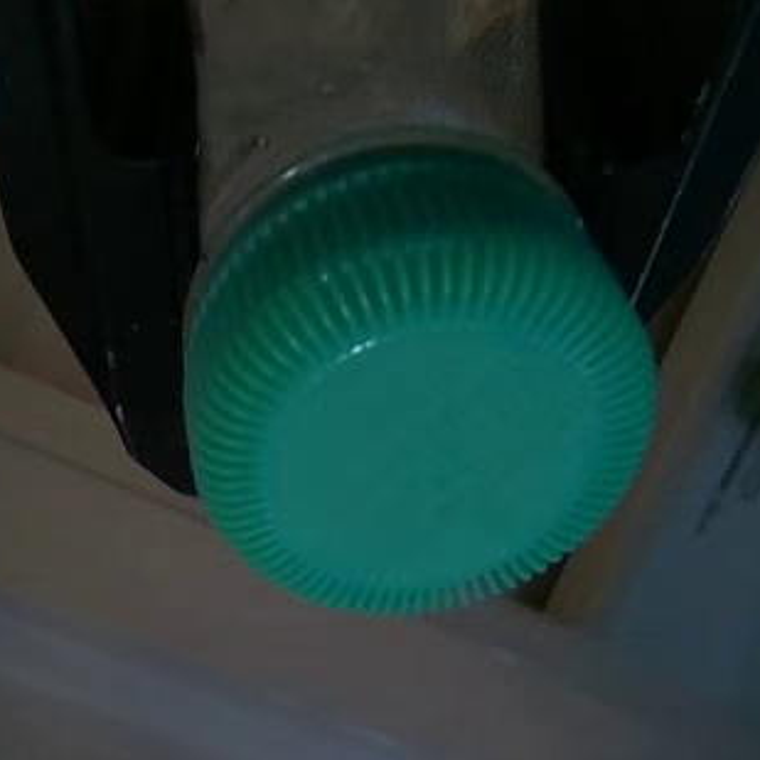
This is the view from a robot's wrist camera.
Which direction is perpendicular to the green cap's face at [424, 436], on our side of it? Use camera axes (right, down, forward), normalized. [0.19, 0.49, -0.85]
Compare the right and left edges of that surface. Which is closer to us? the left edge
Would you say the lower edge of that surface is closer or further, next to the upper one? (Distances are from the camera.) further
